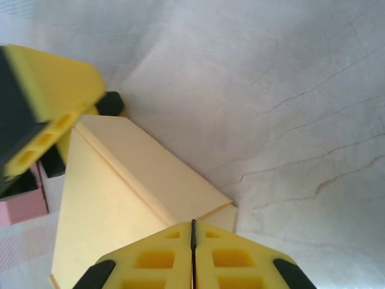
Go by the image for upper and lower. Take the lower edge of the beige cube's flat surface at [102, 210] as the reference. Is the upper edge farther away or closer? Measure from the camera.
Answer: closer
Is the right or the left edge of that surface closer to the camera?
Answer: right
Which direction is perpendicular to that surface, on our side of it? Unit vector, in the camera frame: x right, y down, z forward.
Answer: [-0.60, 0.13, -0.79]
